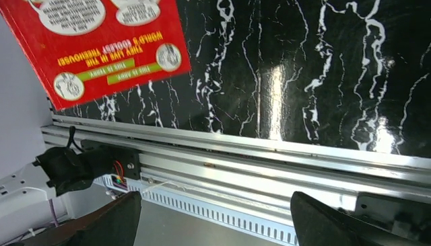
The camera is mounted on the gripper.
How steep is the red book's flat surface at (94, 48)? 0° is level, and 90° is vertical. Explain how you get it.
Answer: Normal (right, down, forward): [0.32, 0.33, -0.89]
Up: [-0.55, 0.19, -0.82]
Result: 52 degrees.
